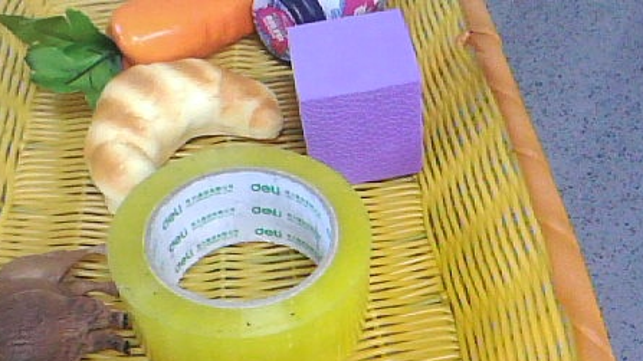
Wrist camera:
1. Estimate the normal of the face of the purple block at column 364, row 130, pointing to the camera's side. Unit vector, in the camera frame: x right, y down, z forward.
x=0.10, y=0.69, z=-0.71
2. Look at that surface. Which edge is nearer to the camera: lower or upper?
upper
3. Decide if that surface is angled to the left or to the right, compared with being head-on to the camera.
right
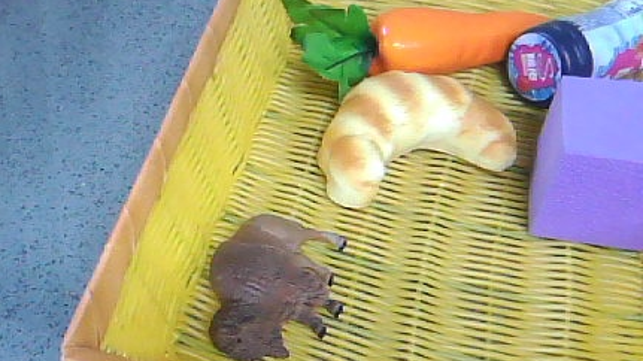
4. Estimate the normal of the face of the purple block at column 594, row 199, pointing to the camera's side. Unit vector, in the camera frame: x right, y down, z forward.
x=-0.16, y=0.68, z=-0.72
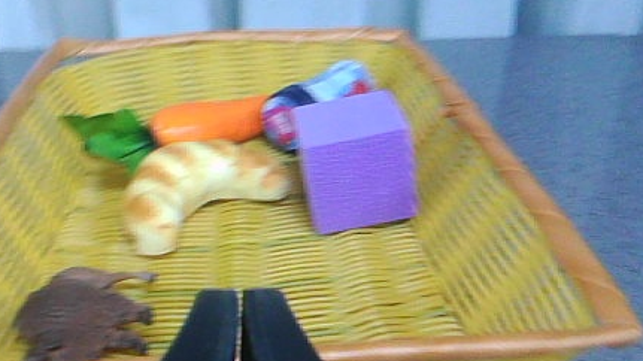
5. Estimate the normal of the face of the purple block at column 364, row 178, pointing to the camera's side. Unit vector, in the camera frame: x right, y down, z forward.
x=0.16, y=0.48, z=-0.86
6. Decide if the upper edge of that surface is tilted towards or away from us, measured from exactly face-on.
towards
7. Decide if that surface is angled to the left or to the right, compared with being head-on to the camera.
right
